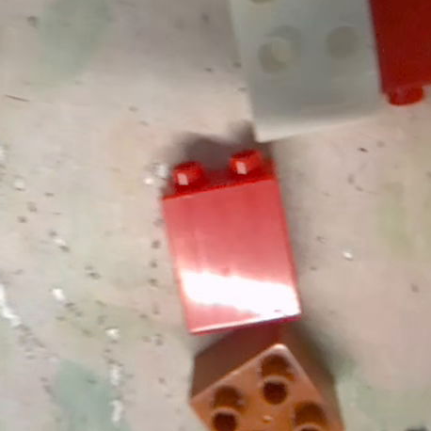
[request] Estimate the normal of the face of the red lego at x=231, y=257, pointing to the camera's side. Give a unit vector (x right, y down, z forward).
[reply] (-0.01, 0.35, -0.94)
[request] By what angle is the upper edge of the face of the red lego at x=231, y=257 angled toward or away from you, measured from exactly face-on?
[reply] 24 degrees toward.
